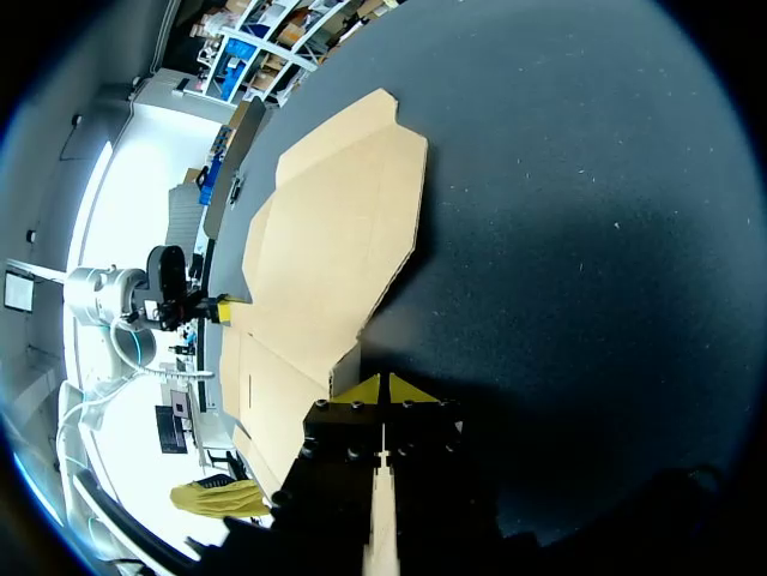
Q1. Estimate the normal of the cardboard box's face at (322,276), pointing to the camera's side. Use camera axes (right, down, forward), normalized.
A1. (-0.68, -0.14, -0.72)

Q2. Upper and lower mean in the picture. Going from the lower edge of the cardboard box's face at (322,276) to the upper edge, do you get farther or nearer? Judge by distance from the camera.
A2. Farther

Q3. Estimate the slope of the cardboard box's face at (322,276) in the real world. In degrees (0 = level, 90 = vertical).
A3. 1°

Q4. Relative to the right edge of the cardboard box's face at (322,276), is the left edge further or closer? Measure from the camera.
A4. Further

